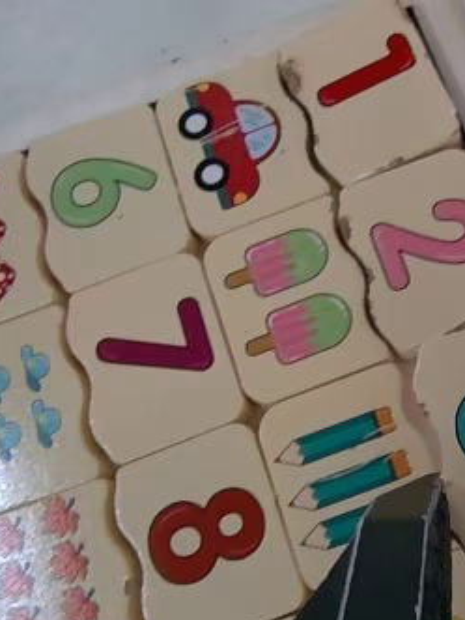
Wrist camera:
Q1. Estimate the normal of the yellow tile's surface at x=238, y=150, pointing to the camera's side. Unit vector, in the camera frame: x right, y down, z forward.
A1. (-0.36, -0.36, -0.86)

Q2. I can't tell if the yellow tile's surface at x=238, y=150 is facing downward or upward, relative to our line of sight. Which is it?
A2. up

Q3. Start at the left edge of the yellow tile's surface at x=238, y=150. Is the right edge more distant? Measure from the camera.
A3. nope

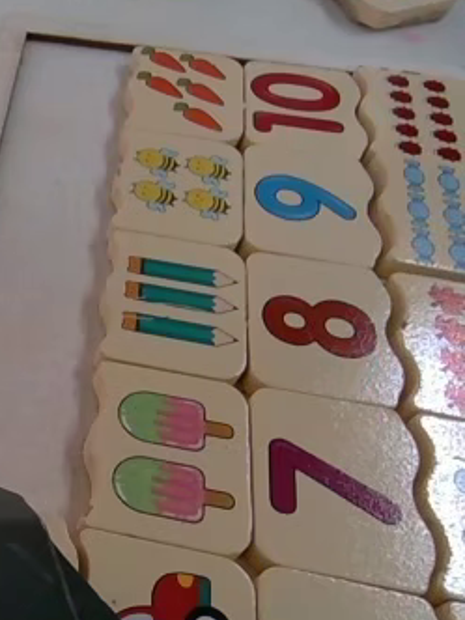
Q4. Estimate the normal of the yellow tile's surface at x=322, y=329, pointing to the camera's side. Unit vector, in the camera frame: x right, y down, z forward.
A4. (0.35, -0.65, -0.68)

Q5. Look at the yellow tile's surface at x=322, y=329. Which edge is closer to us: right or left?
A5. left

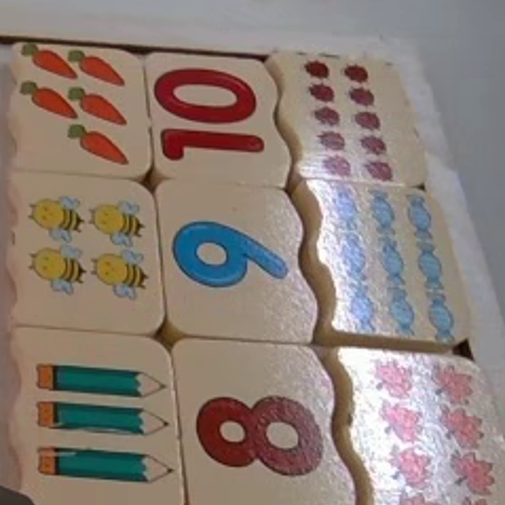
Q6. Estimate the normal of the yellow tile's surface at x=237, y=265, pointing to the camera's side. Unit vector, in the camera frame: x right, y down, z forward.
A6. (0.40, -0.58, -0.71)

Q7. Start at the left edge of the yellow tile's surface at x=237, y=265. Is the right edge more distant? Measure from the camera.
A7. yep

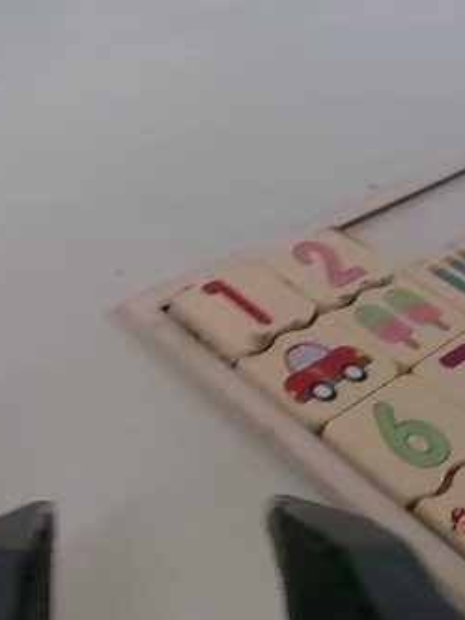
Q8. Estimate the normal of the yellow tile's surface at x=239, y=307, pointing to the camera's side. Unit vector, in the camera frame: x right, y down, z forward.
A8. (0.25, -0.77, -0.59)

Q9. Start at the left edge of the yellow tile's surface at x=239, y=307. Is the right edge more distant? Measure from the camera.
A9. yep

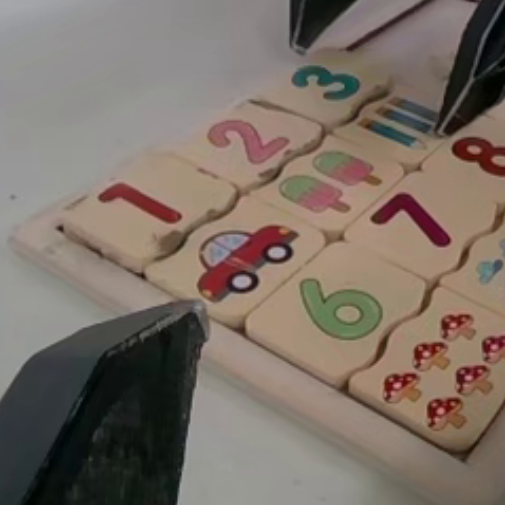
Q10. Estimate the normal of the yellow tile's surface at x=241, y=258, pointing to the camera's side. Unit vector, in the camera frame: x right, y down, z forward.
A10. (-0.04, -0.75, -0.66)

